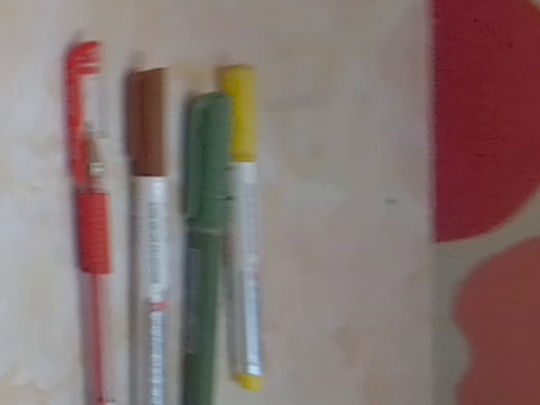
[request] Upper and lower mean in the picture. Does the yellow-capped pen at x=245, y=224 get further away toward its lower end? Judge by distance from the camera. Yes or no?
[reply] yes
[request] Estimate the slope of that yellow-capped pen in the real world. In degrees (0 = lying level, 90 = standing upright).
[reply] 2°
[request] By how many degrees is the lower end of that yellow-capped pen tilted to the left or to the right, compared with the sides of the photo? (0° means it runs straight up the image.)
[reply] 0°
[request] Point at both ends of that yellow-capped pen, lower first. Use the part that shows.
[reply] x=246, y=389 and x=244, y=65
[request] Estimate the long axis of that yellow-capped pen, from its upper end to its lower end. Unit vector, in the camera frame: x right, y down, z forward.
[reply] x=-0.03, y=0.99, z=0.14
